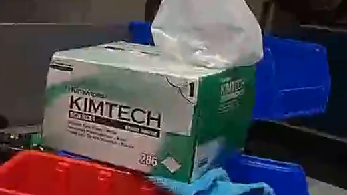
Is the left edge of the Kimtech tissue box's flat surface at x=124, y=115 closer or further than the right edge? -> further
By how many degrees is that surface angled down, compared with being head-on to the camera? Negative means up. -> 8
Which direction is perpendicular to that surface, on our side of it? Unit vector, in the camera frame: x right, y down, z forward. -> x=-0.35, y=0.11, z=-0.93
